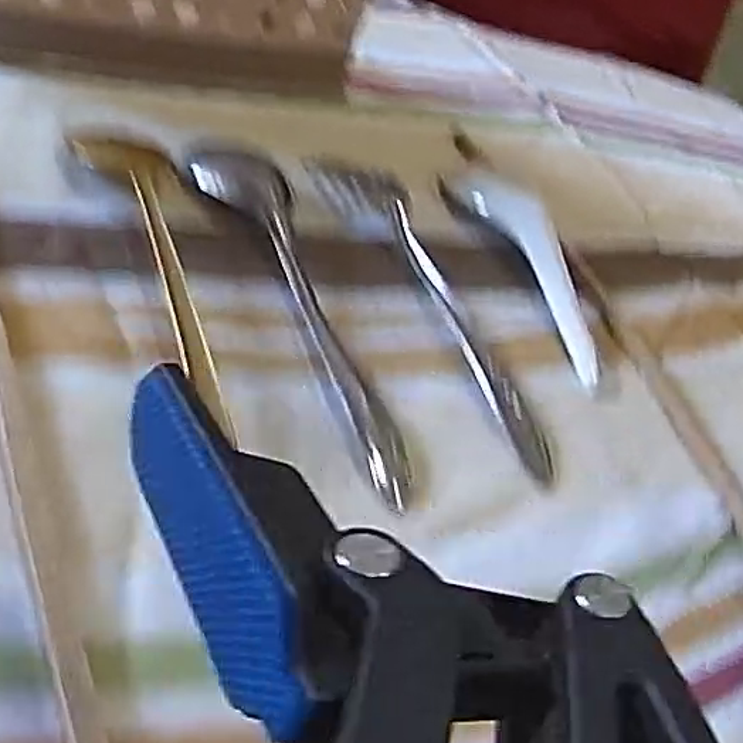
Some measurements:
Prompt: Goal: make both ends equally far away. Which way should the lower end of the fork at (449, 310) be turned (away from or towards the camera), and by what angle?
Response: turn it 34° away from the camera

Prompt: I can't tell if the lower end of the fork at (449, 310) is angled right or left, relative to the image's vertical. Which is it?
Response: right

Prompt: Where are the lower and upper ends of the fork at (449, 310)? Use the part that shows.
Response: (553, 484) and (332, 143)

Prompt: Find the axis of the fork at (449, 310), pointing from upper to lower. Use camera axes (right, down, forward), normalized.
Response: x=0.43, y=0.74, z=-0.53

